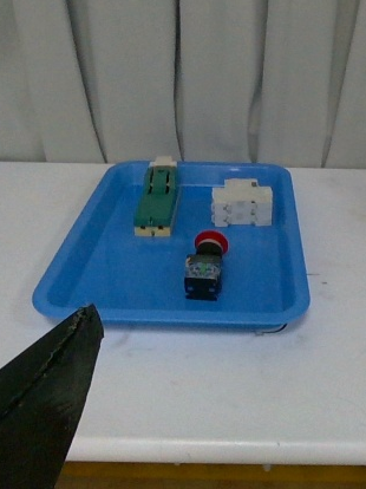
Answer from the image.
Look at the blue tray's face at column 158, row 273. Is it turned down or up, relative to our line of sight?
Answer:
up
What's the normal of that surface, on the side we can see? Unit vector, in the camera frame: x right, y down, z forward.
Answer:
(-0.05, -0.81, -0.59)
